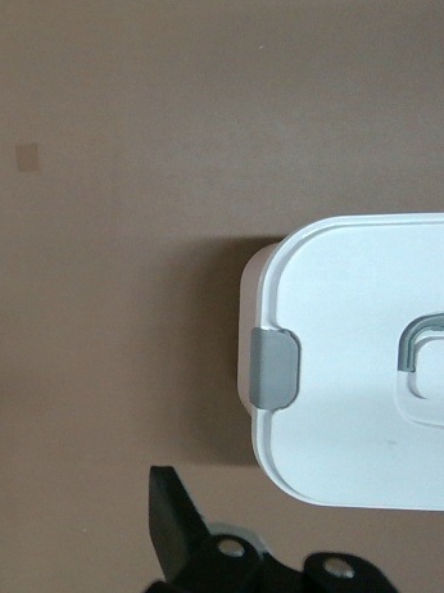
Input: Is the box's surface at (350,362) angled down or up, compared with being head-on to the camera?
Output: down
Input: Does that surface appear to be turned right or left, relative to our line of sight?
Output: right
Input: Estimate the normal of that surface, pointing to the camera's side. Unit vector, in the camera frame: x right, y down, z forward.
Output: (0.28, 0.12, -0.95)
